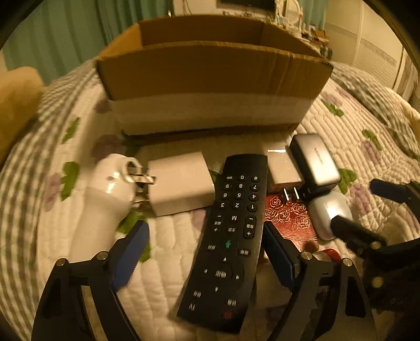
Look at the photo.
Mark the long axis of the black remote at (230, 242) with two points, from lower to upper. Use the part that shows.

(206, 328) and (245, 152)

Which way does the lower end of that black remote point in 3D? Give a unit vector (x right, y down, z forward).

(-0.24, 0.71, -0.66)

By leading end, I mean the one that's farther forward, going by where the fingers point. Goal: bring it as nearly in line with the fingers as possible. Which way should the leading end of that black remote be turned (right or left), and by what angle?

turn it 19 degrees left

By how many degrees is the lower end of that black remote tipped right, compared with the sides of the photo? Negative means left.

-13

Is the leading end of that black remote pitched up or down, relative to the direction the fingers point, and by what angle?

36 degrees up

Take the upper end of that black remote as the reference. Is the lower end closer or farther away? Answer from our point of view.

closer

